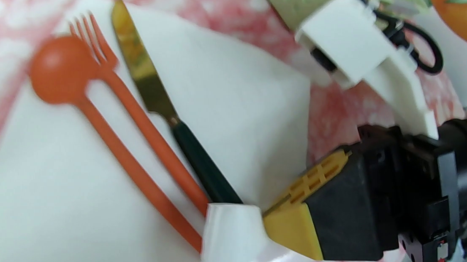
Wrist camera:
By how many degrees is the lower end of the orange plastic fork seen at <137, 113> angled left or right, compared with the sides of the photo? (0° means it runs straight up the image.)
33° right

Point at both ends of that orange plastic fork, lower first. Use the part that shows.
<208, 213> and <79, 16>

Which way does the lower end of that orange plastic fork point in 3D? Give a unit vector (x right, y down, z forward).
(0.58, 0.81, -0.06)

